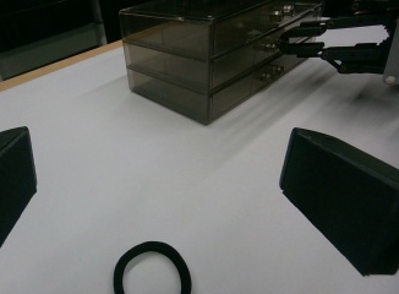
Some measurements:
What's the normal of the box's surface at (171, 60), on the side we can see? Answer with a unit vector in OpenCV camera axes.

x=-0.64, y=0.45, z=-0.62

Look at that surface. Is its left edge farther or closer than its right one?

Farther.

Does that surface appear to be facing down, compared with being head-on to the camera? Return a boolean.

True

